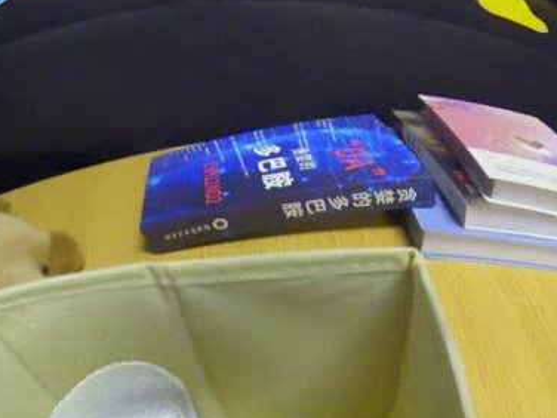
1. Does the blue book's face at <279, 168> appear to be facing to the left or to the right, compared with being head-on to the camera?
to the left
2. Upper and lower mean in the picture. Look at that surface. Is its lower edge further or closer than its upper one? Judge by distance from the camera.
closer
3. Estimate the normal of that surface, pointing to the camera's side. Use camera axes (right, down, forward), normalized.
x=-0.24, y=-0.79, z=-0.56
